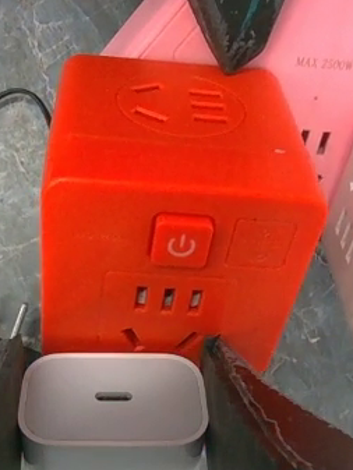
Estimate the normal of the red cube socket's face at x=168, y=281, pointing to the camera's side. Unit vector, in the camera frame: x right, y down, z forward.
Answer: (0.09, 0.54, -0.84)
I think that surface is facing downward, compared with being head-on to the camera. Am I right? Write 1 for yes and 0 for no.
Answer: 1
